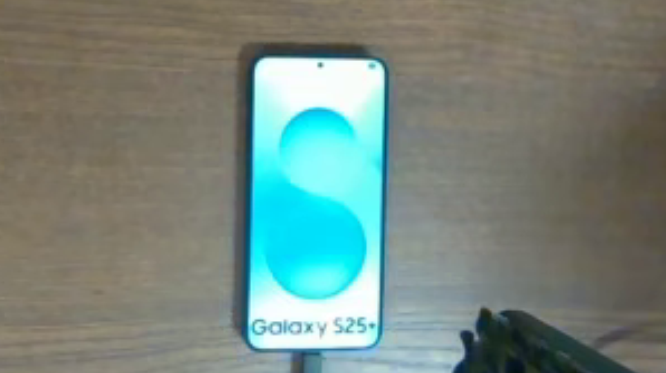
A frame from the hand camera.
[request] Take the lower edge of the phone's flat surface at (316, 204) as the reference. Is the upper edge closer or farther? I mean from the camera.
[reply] closer
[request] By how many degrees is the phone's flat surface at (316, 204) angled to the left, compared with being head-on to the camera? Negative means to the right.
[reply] -17
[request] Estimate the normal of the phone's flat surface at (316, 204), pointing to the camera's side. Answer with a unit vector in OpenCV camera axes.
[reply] x=0.32, y=0.13, z=-0.94
